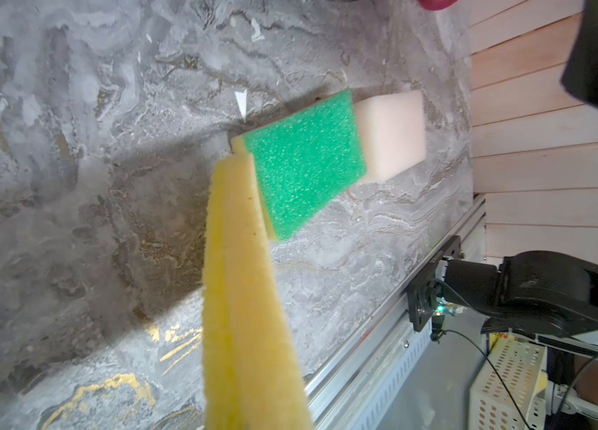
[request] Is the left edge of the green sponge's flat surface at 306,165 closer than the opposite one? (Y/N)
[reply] Y
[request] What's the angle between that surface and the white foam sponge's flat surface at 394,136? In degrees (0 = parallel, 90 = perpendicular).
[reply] 1°.
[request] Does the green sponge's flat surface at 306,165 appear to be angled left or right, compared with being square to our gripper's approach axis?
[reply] Right.
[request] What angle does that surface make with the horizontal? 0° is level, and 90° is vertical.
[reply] 1°.
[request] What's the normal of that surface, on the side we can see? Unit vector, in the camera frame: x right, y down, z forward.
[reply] (0.72, 0.02, -0.69)
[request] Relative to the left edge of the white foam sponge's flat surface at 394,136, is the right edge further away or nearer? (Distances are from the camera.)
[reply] Further away.
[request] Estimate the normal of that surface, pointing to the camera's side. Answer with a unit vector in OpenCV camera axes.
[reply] (0.71, 0.04, -0.70)
